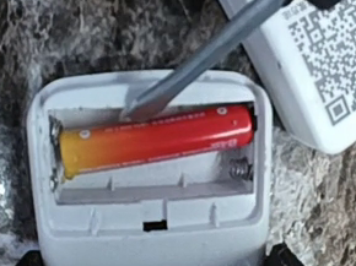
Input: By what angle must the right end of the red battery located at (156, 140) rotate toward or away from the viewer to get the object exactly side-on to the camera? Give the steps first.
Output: Ends: right (253, 119); left (58, 158)
Axis, left to right (right, down, forward): x=0.97, y=-0.20, z=0.11
Result: Turn it toward the viewer by 4°.
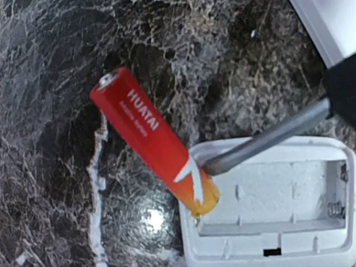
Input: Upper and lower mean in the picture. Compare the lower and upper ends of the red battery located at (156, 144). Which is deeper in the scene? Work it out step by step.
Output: Ends: upper (103, 76); lower (212, 208)
Axis, lower to upper (right, down, forward): x=-0.55, y=-0.71, z=-0.44
Result: The lower end.
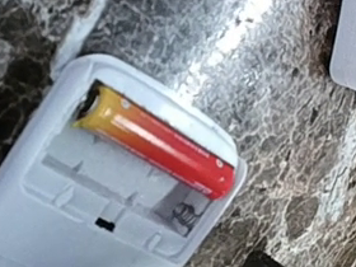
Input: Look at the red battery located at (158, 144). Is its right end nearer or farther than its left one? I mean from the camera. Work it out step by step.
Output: Ends: right (231, 187); left (86, 99)
Axis, left to right (right, down, forward): x=0.73, y=0.46, z=0.51
Result: Farther.
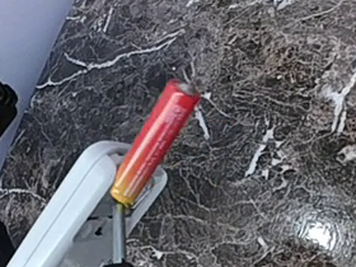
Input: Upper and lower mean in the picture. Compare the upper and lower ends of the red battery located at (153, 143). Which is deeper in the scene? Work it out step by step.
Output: Ends: upper (189, 84); lower (117, 201)
Axis, lower to upper (right, down, forward): x=0.50, y=-0.80, z=-0.33
Result: The lower end.
